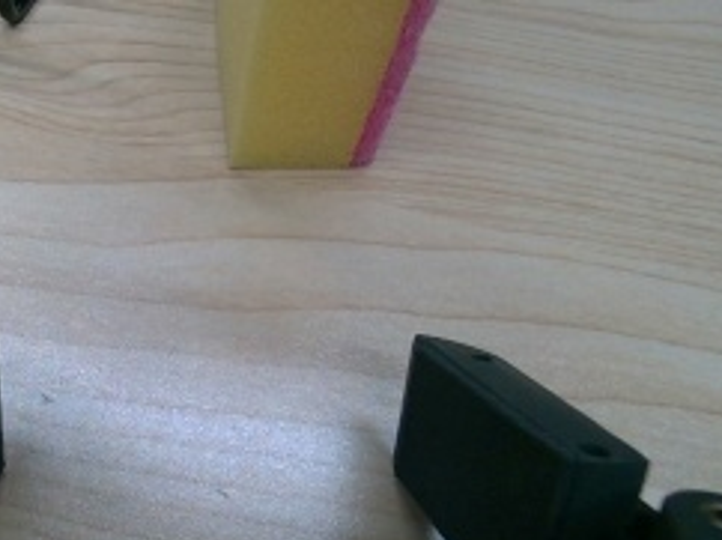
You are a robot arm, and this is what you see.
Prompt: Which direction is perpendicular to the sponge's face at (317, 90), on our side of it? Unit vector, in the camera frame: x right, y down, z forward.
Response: (0.18, 0.83, -0.53)

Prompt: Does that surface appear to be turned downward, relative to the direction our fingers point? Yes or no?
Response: Yes.

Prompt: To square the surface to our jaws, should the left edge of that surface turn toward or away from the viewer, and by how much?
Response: Turn it away from the viewer by 1°.

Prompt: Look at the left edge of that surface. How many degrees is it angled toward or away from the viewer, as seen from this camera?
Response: Toward the viewer by 13°.

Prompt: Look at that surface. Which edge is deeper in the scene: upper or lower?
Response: The lower edge.

